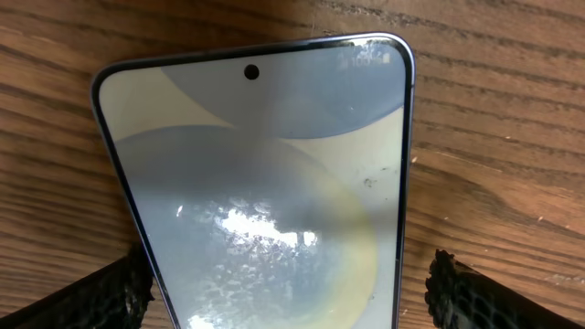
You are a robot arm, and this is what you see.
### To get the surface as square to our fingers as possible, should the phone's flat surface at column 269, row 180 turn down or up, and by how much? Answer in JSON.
{"turn": "down", "degrees": 3}

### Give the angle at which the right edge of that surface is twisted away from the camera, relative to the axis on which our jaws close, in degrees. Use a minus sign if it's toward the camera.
4

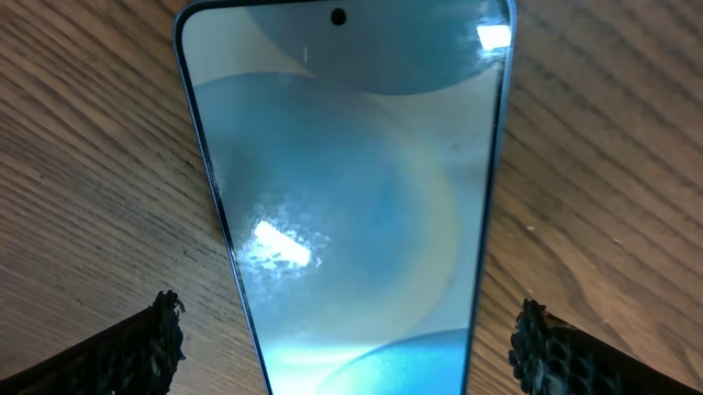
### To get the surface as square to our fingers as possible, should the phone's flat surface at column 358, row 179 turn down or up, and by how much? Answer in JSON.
{"turn": "up", "degrees": 1}

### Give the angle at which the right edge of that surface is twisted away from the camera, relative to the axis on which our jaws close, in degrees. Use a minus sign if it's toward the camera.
-1

